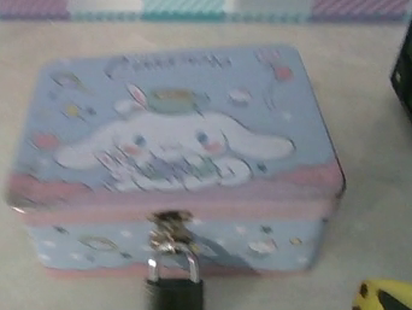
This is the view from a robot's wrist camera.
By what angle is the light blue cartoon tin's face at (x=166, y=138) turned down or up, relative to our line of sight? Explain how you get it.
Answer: Normal (right, down, forward): (0.01, -0.65, -0.76)
Result: 43 deg up
